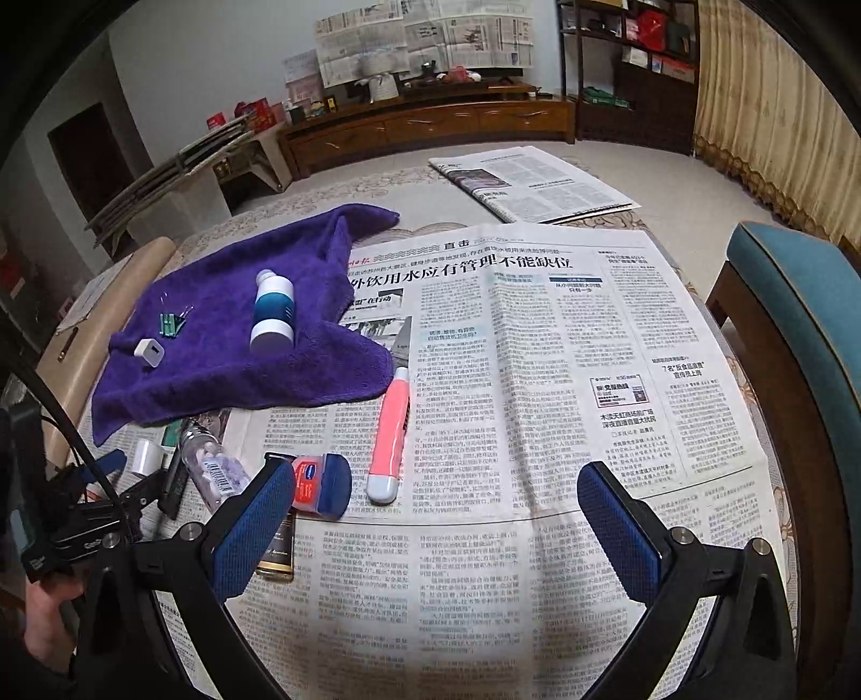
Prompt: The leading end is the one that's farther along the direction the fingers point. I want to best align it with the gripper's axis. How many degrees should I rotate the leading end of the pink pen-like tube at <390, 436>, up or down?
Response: turn it down by 41°

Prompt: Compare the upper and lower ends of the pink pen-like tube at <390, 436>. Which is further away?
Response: upper

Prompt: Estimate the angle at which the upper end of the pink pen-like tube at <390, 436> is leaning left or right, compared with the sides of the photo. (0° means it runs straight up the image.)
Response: right by 9°

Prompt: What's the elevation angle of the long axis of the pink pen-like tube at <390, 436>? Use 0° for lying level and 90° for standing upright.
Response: 1°

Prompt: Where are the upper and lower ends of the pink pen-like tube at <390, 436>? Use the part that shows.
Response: <402, 367> and <380, 504>

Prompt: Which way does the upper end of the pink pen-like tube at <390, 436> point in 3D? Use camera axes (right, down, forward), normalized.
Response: [0.10, -0.79, 0.60]

